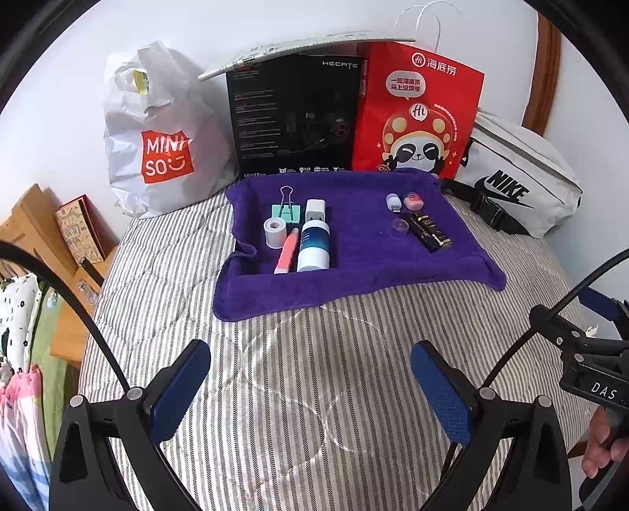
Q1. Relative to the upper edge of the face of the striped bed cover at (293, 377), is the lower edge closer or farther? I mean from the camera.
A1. Closer

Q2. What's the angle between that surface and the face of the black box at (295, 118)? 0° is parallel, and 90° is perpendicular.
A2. 90 degrees

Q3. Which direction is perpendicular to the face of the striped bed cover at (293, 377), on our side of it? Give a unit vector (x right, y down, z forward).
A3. (0.02, -0.66, -0.75)

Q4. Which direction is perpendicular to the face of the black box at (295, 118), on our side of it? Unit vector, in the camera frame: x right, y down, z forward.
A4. (0.13, 0.74, -0.66)

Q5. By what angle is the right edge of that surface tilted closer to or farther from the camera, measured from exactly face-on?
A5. Farther from the camera by 4 degrees

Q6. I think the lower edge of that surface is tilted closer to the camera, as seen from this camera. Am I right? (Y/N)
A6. N

